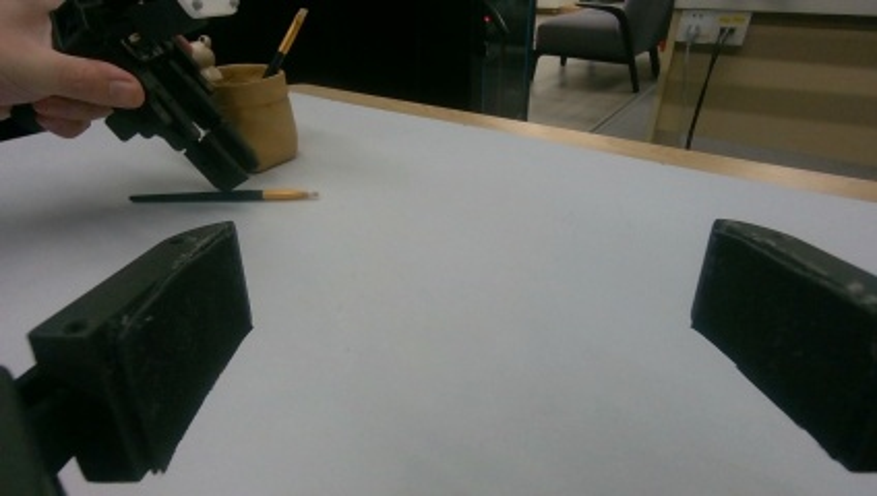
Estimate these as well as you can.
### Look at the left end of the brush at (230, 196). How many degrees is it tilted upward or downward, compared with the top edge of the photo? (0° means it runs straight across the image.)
1° down

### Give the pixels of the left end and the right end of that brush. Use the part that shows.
(129, 198) and (317, 194)

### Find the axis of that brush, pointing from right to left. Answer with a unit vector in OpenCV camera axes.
x=-1.00, y=0.01, z=0.05

